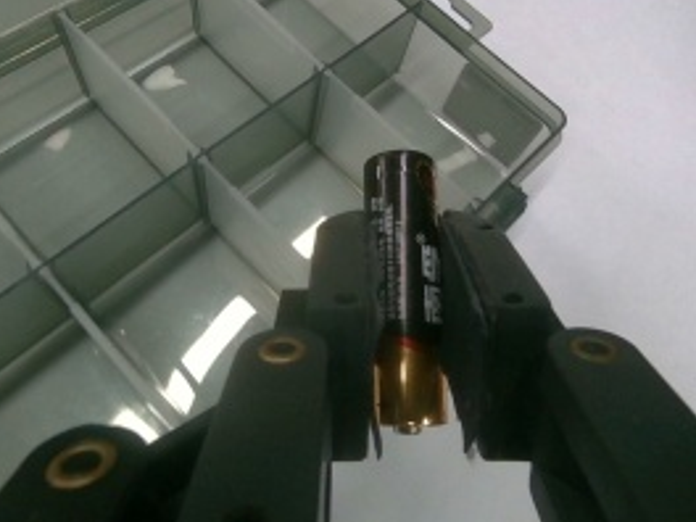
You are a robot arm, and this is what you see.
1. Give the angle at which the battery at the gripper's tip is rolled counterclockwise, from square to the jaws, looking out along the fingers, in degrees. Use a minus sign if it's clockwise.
1
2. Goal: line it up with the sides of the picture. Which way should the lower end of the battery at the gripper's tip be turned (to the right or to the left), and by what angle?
Turn it 3° left
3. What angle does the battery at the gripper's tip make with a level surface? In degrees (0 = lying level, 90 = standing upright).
4°
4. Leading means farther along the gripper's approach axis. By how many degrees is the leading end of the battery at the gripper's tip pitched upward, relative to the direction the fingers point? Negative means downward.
53
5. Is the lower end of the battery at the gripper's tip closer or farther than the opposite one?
Closer
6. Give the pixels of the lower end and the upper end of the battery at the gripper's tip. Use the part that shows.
column 413, row 433 and column 398, row 151
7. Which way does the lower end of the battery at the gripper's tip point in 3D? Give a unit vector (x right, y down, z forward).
[0.02, 0.96, -0.27]
